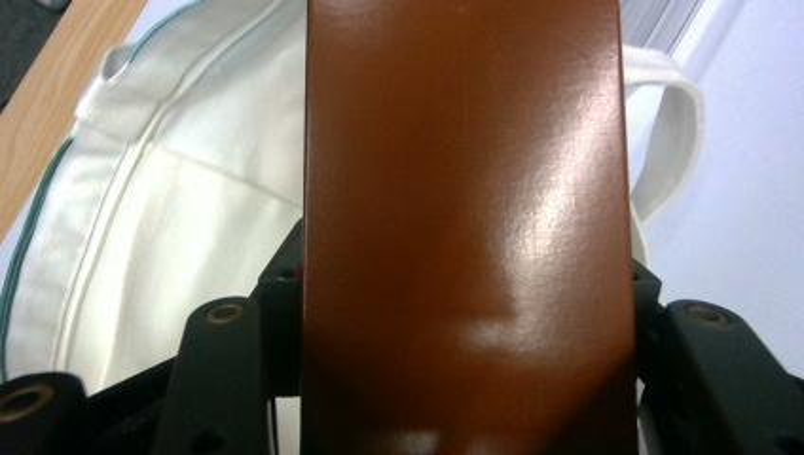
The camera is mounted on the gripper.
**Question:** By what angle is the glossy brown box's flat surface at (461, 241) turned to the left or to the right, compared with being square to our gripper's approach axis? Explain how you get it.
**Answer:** Normal (right, down, forward): [-0.01, -0.07, -1.00]
Fingers: [0.00, -0.30, 0.95]
Result: 1 deg left

